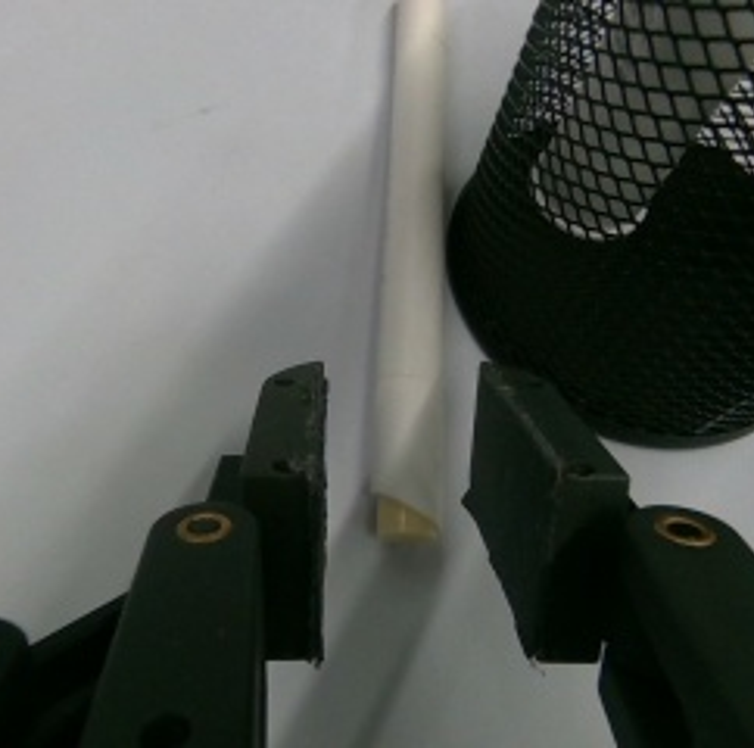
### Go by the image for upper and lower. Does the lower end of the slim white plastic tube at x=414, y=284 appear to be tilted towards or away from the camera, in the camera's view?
Towards.

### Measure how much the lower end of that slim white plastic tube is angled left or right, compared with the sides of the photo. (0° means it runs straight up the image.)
2 degrees left.

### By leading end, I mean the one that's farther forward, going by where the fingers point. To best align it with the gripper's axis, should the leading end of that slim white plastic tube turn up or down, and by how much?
Turn it 46 degrees down.

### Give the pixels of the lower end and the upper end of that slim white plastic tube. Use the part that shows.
x=405, y=541 and x=423, y=0

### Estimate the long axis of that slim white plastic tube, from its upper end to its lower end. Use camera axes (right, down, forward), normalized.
(-0.05, 0.89, -0.44)

